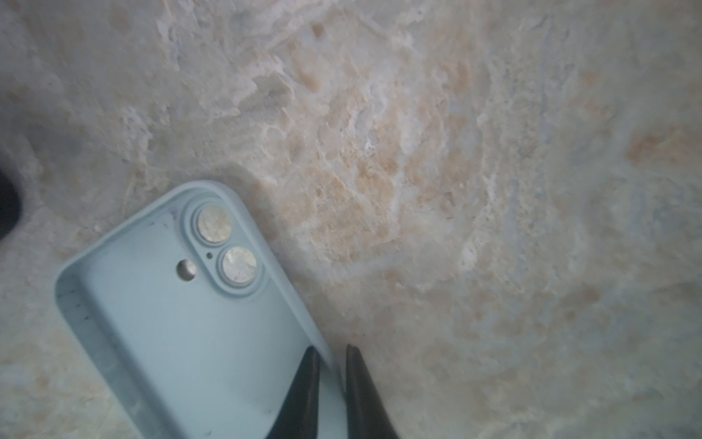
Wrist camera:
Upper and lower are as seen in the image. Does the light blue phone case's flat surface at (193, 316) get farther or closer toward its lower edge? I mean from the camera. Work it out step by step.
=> Normal (right, down, forward): x=0.07, y=0.08, z=-0.99
Result: Farther.
